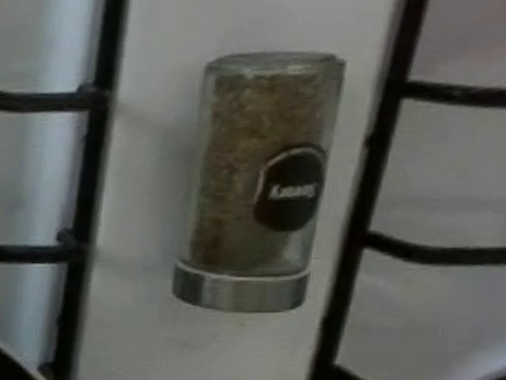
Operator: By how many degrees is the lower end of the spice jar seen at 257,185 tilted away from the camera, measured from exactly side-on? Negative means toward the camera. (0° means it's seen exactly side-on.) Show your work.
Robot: Ends: lower 236,311; upper 279,52
Axis, upper to lower (right, down, forward): [-0.10, 0.98, 0.16]
Result: 9
